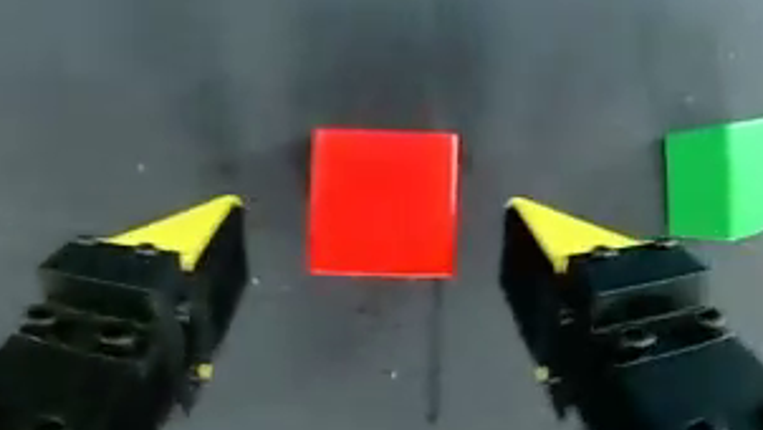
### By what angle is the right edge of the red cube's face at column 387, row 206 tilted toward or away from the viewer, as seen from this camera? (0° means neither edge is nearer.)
3 degrees away from the viewer

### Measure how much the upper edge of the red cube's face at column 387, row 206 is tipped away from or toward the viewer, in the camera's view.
5 degrees toward the viewer

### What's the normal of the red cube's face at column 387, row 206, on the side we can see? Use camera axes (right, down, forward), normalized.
[0.05, 0.11, -0.99]

